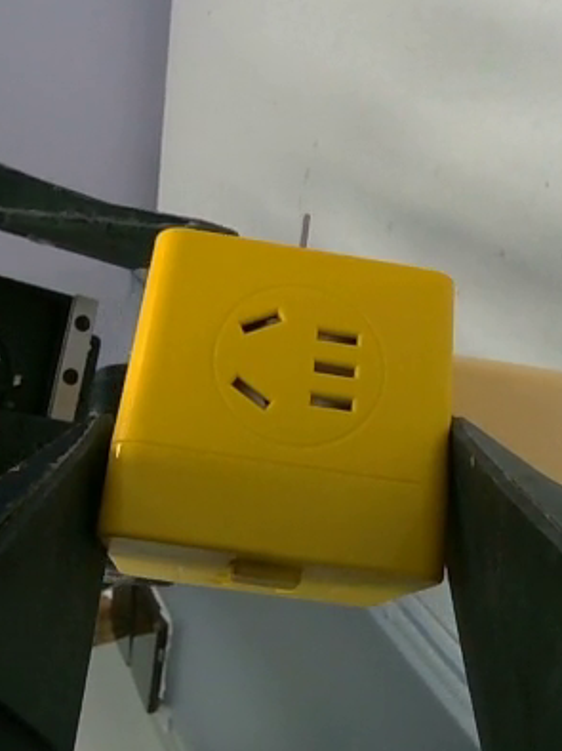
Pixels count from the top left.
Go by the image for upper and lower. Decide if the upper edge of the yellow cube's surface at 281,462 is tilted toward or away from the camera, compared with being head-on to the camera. Away.
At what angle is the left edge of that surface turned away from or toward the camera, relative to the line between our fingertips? 6 degrees toward.
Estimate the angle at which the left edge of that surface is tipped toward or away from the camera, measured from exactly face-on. 6 degrees toward.
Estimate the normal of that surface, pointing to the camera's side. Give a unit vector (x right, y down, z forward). [0.09, -0.34, -0.93]
